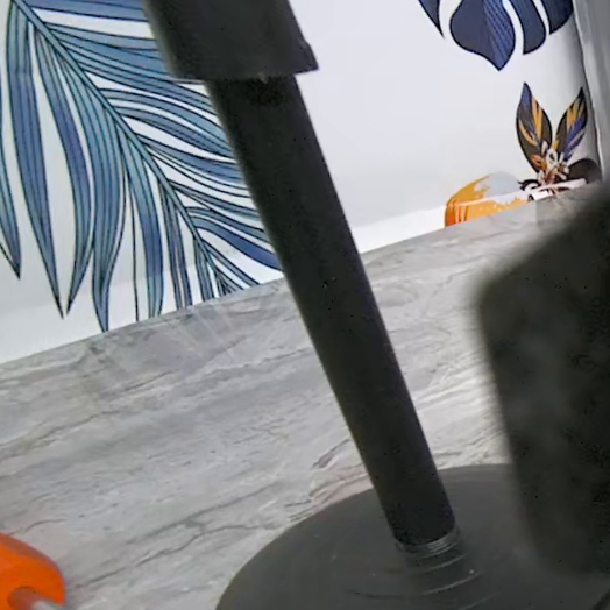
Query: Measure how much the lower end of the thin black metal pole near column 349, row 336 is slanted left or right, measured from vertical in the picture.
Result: right by 21°
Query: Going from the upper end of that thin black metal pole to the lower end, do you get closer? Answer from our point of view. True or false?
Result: false
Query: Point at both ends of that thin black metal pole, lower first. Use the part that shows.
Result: column 431, row 547 and column 250, row 78
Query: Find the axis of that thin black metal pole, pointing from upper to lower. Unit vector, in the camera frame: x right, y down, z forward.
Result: x=0.26, y=0.90, z=0.34
